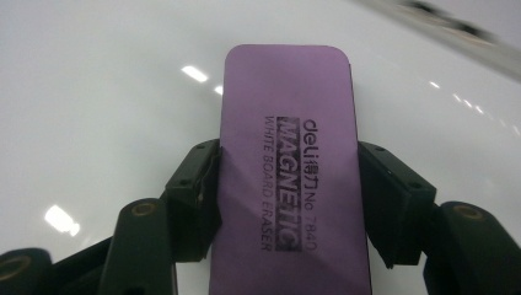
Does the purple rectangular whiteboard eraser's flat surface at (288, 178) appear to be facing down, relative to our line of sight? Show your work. Normal (right, down, forward): x=-0.03, y=-0.25, z=-0.97
Result: no
